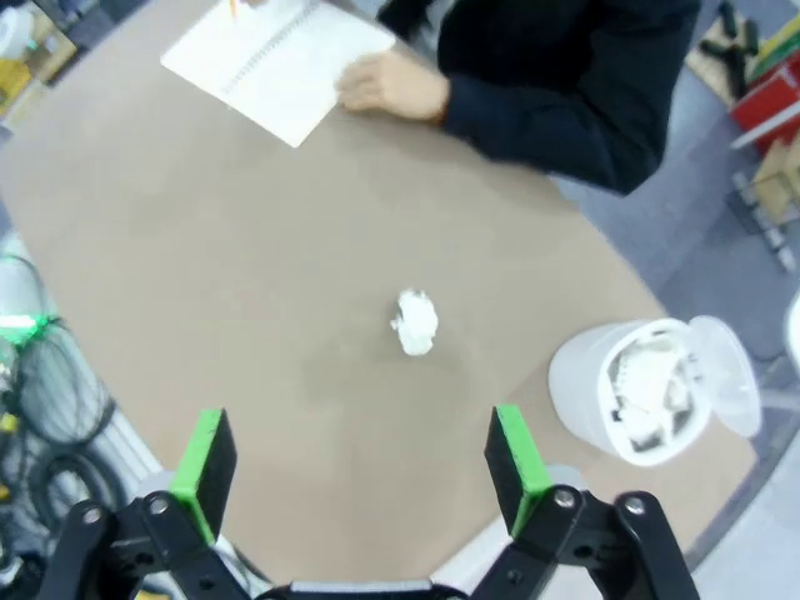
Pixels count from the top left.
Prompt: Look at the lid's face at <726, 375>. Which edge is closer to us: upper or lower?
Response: upper

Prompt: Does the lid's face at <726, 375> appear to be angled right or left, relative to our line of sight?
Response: left

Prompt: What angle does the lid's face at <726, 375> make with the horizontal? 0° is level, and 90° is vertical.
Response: 73 degrees

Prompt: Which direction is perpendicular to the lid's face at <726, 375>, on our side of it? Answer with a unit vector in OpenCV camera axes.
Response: [-0.92, 0.31, 0.23]

